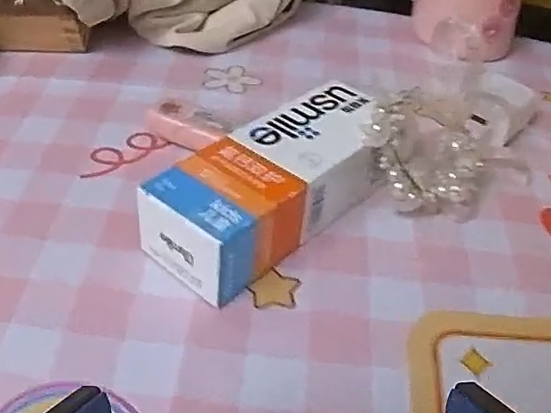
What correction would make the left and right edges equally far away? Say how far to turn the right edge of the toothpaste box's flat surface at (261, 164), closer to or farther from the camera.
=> Turn it 6° closer to the camera.
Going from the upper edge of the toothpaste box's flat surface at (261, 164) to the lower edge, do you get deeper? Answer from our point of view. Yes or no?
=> No.
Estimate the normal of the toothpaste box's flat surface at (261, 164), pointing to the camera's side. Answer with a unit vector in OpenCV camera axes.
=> x=0.08, y=-0.76, z=-0.65
